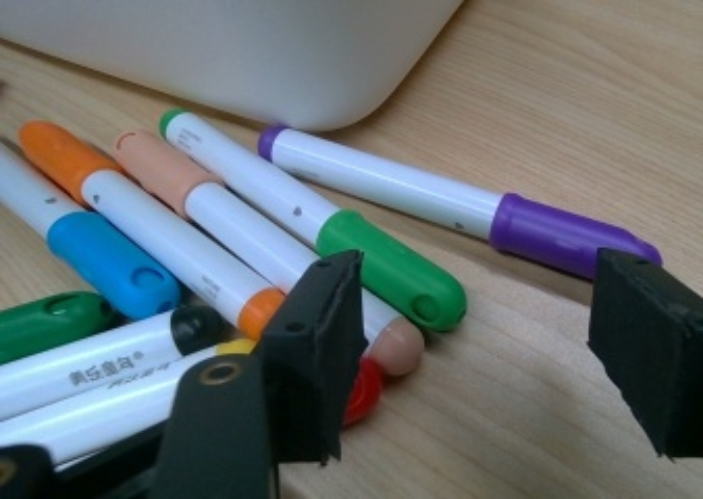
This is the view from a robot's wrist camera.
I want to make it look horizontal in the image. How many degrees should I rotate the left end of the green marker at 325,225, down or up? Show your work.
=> Ends: left 162,118; right 462,316
Result: Turn it down by 33 deg.
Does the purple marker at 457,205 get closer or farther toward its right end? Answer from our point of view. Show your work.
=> Ends: right 657,269; left 259,142
Axis, left to right (right, down, forward): (0.83, 0.32, -0.45)
Result: Closer.
